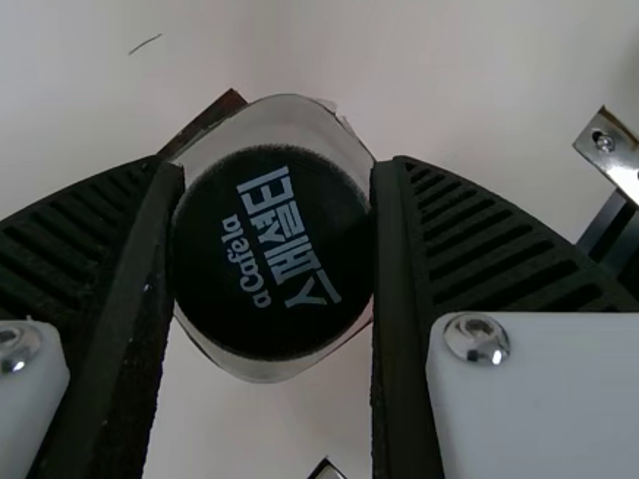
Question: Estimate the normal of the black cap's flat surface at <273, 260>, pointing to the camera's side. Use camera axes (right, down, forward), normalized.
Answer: [0.07, 0.25, -0.96]

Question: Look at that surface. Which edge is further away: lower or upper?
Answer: lower

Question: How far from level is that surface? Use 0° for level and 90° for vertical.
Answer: 17°

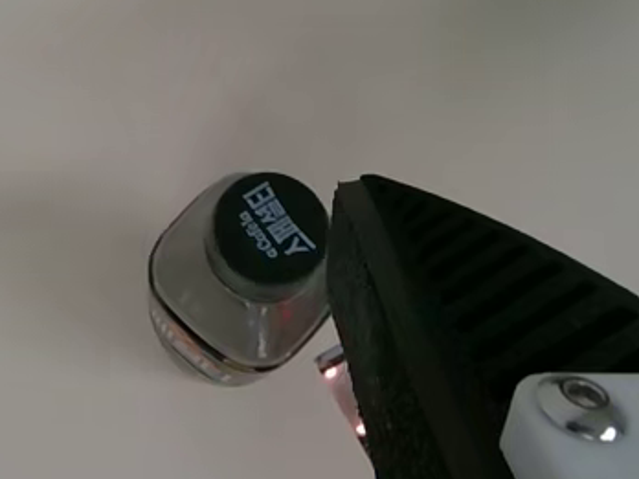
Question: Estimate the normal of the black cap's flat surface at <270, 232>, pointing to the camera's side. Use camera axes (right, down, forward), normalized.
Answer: [0.23, -0.25, -0.94]

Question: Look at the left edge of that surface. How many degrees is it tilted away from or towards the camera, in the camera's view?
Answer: towards by 10°

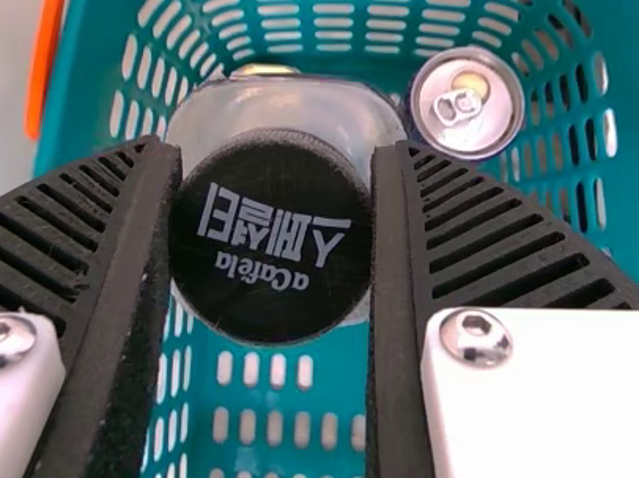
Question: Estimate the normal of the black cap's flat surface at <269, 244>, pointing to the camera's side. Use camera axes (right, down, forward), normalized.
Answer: [-0.03, 0.22, -0.98]

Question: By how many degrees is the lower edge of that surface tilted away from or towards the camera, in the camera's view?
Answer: away by 13°

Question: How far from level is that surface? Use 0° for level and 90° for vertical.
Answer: 13°

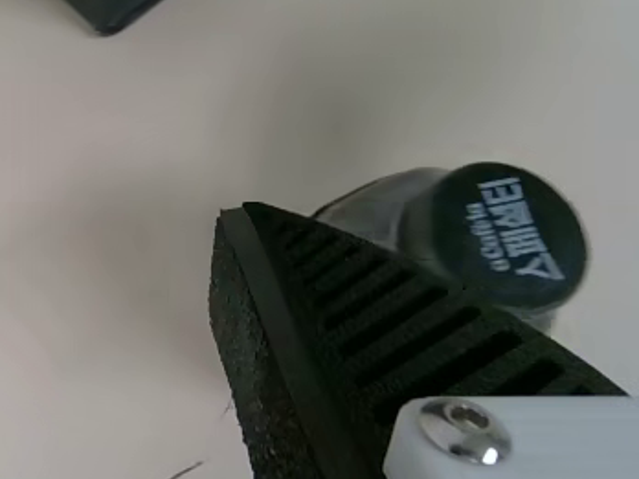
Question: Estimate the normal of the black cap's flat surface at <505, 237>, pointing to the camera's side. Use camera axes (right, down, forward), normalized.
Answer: [0.22, -0.27, -0.94]

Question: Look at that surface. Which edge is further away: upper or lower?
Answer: upper

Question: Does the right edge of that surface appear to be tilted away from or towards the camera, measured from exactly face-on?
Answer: away

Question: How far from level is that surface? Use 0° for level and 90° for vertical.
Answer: 5°

